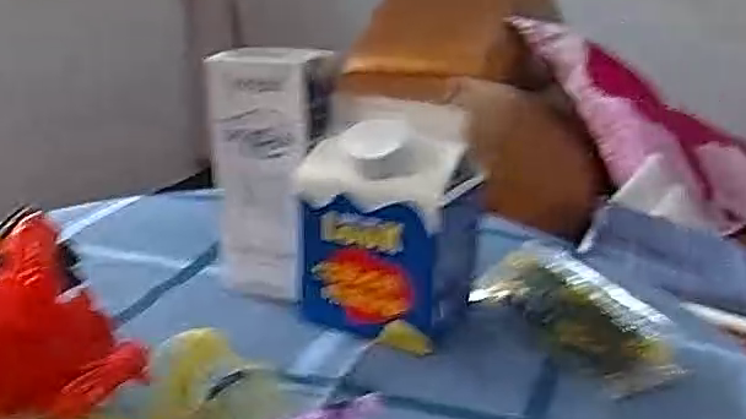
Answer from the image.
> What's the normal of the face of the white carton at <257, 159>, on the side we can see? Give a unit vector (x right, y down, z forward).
x=-0.38, y=0.24, z=-0.89
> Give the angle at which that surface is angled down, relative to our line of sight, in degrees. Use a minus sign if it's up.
14
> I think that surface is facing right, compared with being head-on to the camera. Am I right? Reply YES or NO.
NO
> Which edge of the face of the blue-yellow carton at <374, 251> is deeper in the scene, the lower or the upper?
Lower.
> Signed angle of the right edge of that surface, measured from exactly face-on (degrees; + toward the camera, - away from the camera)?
25
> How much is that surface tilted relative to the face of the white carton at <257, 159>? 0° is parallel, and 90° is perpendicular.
2°.
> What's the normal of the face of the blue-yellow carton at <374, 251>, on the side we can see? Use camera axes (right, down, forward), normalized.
x=-0.41, y=0.22, z=-0.89
